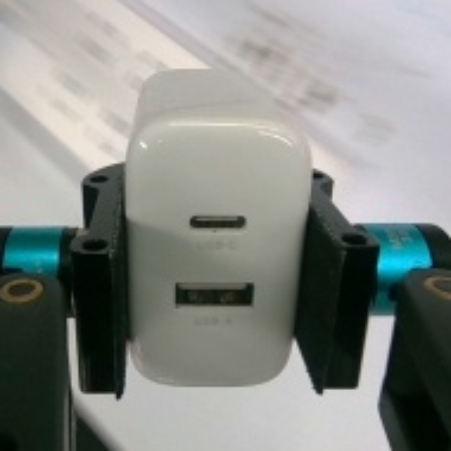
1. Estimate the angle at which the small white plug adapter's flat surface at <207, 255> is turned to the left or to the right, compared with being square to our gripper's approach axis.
left by 1°
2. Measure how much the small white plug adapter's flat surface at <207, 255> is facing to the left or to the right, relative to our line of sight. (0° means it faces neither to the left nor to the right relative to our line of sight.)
right by 5°
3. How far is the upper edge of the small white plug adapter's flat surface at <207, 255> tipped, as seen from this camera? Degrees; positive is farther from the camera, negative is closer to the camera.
-26
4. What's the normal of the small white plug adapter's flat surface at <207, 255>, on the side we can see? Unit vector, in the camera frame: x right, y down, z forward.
(0.12, 0.39, -0.91)
